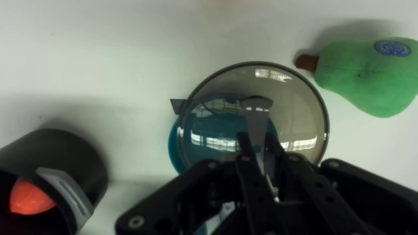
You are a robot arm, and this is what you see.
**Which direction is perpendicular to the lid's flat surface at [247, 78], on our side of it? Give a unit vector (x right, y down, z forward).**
[-0.04, 0.21, -0.98]

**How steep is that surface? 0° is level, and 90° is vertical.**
13 degrees

